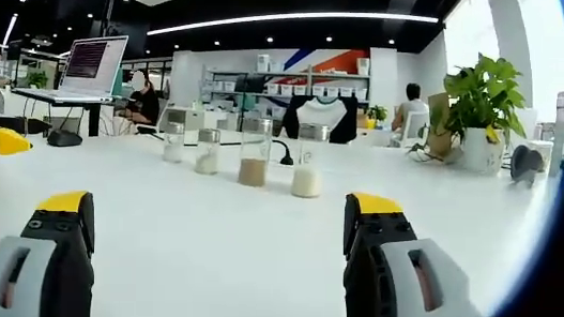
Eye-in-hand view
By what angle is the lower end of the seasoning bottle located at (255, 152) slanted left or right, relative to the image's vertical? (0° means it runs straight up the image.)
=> 4° left
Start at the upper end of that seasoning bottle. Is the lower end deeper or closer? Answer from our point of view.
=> deeper
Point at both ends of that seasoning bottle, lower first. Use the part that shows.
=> (252, 186) and (257, 118)
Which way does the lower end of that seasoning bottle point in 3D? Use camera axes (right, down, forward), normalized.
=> x=-0.07, y=0.98, z=0.17
